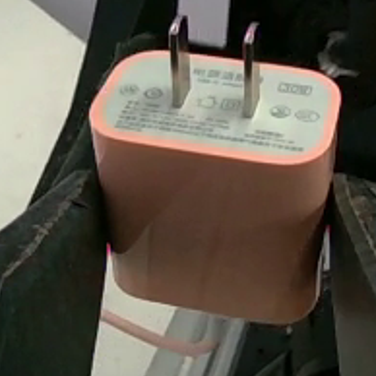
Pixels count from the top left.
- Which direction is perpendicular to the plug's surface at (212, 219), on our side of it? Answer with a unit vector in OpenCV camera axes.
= (-0.24, 0.67, -0.70)
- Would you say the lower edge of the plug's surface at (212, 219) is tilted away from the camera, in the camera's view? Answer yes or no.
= yes
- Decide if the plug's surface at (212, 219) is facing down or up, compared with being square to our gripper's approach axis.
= up
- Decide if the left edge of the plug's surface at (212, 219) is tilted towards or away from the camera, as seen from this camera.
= away
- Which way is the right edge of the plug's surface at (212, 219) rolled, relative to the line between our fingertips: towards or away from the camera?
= towards
